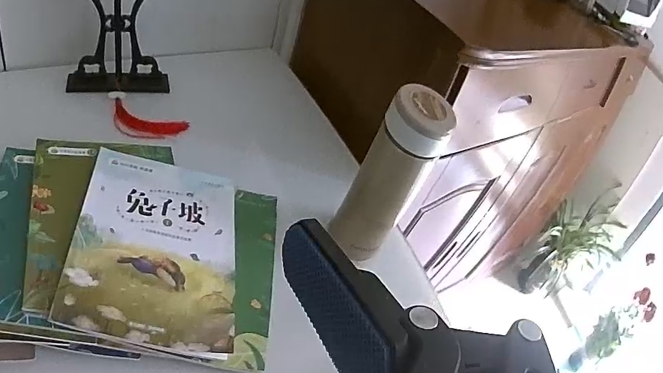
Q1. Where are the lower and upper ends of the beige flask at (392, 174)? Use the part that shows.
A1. (342, 252) and (435, 91)

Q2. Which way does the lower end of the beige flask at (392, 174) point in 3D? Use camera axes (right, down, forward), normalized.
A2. [-0.35, 0.66, 0.67]

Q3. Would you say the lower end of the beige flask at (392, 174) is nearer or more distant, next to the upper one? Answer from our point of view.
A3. more distant

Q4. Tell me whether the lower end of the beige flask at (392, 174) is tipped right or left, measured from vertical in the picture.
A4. left

